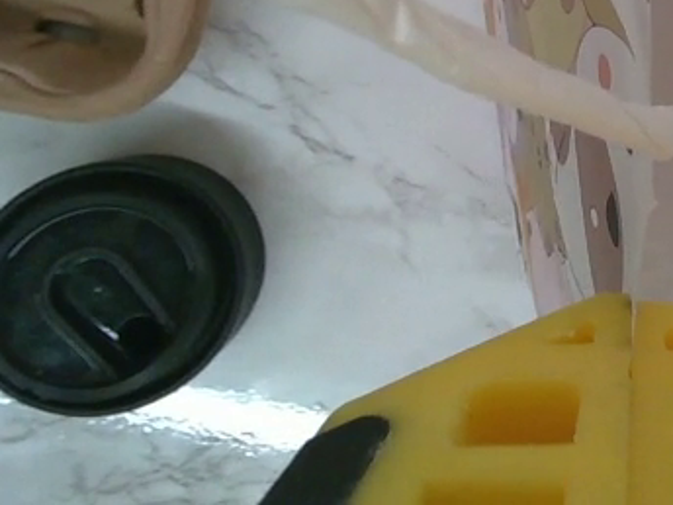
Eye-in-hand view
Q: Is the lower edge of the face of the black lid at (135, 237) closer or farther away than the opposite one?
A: farther away
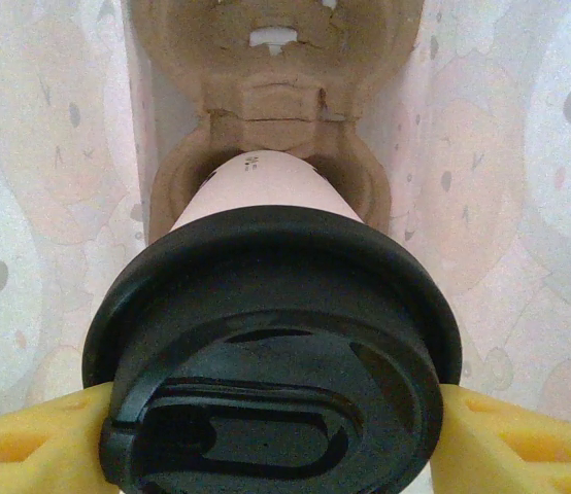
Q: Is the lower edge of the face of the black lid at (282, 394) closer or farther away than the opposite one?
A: farther away
